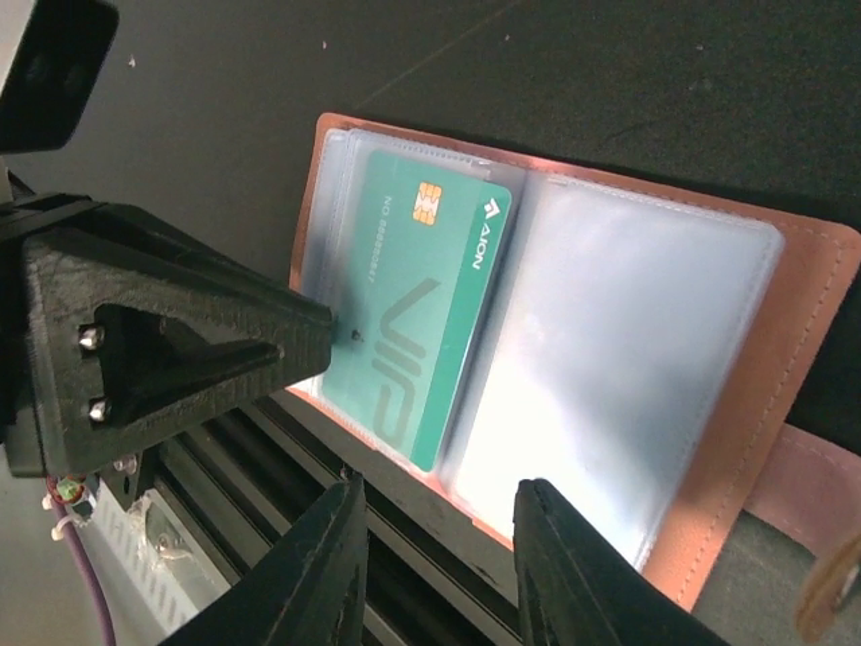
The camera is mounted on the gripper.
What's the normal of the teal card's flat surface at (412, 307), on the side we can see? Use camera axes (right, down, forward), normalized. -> x=-0.61, y=0.08, z=-0.79
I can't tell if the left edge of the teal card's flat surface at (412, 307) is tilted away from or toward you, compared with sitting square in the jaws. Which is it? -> away from me
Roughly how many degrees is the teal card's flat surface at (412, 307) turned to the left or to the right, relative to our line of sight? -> to the left by 39°
